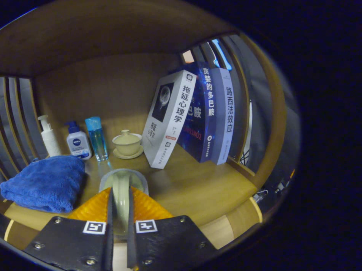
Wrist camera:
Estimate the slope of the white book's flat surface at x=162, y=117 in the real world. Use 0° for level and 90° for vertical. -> 68 deg.
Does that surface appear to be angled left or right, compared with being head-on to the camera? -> Left.
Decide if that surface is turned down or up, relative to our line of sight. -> Up.
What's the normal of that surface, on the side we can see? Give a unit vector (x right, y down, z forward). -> x=-0.81, y=-0.22, z=-0.55
